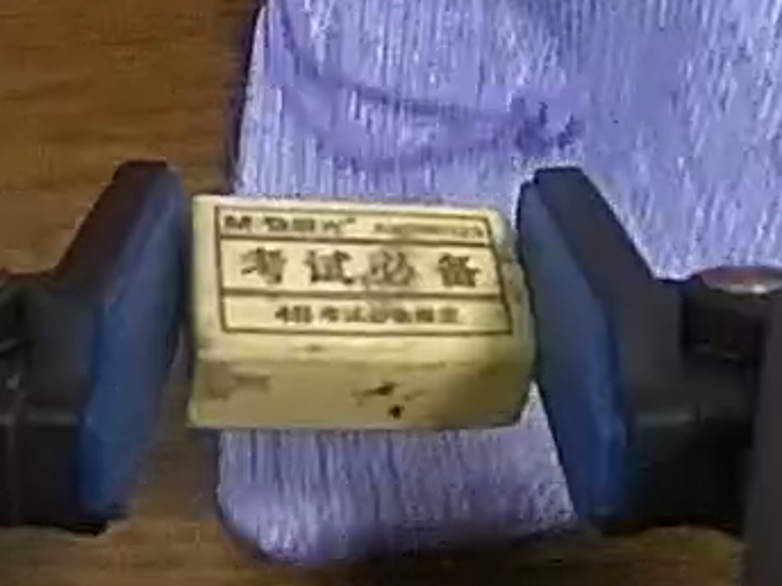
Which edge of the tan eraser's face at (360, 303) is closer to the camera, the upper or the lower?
The lower edge
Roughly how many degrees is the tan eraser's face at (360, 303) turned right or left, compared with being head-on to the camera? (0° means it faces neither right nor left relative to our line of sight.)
Right by 9 degrees
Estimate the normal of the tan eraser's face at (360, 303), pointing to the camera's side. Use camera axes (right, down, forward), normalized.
x=0.13, y=-0.64, z=-0.76
